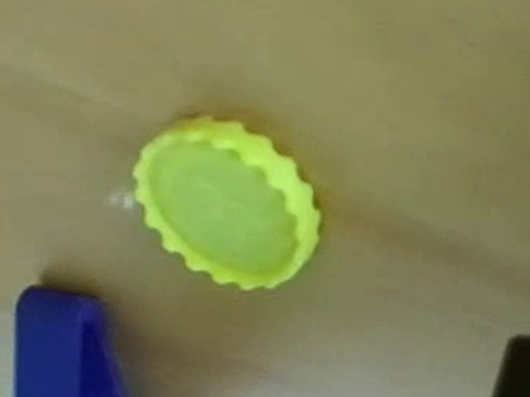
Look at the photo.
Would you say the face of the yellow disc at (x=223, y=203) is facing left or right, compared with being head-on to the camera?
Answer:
Left
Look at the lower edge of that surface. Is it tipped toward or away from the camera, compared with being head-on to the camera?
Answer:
Away
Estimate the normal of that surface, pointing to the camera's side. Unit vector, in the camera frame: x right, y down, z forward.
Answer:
x=-0.50, y=0.55, z=-0.67
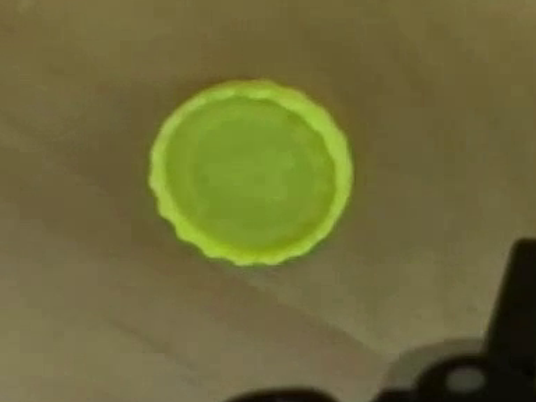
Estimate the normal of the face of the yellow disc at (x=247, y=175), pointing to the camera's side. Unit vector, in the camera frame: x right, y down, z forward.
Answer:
x=-0.23, y=0.36, z=-0.91
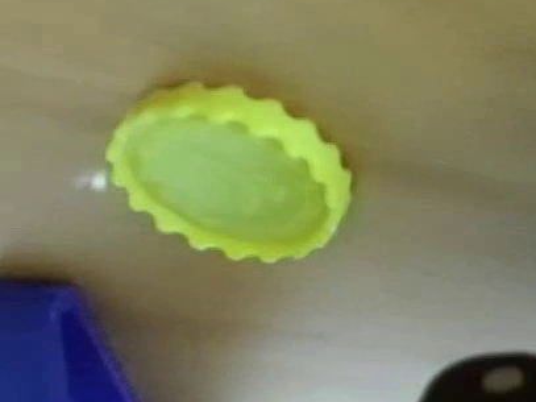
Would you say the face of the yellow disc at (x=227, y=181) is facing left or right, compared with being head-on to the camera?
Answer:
Left
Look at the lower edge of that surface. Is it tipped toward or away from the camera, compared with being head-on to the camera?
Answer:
Away
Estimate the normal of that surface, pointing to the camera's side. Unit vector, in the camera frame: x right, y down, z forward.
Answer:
x=-0.38, y=0.71, z=-0.59
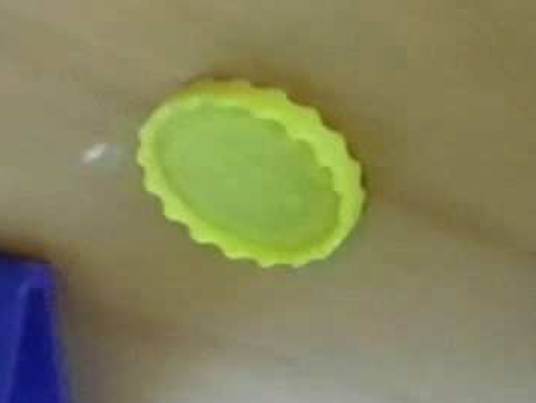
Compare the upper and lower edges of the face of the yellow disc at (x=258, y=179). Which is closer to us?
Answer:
Upper
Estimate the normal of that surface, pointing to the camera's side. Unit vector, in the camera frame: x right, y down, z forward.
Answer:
x=-0.45, y=0.56, z=-0.69
